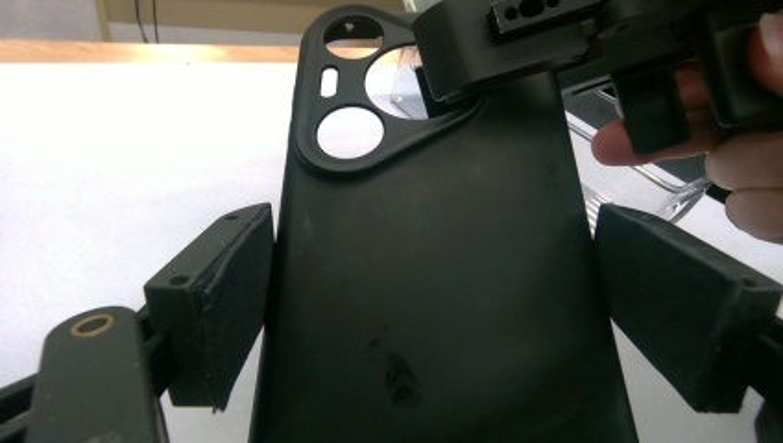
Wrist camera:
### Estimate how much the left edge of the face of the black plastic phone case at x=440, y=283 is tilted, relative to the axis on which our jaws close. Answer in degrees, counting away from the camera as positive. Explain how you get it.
Normal (right, down, forward): (-0.03, -0.31, -0.95)
Line between the fingertips: (1.00, 0.00, 0.00)
Result: 2

